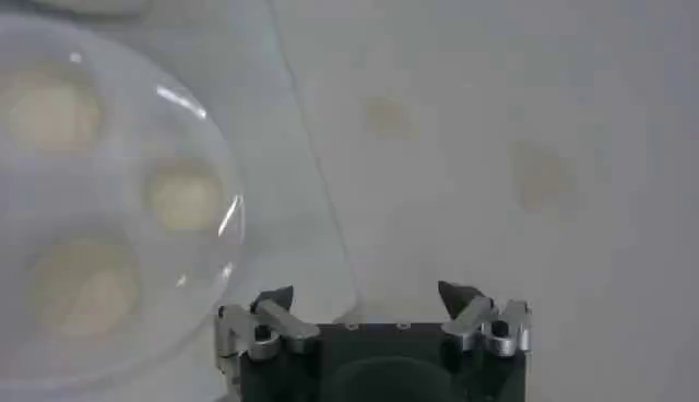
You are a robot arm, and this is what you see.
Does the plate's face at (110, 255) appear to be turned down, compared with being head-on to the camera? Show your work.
Normal (right, down, forward): x=0.74, y=-0.29, z=-0.60
Result: no

